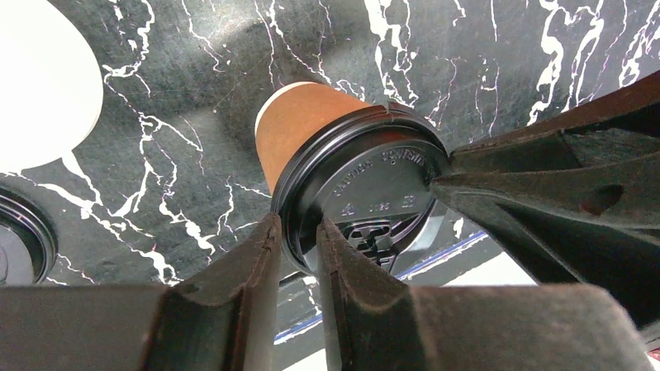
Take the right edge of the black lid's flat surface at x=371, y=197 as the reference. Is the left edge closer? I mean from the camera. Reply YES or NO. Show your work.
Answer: Normal (right, down, forward): x=0.42, y=0.55, z=-0.72
Result: YES
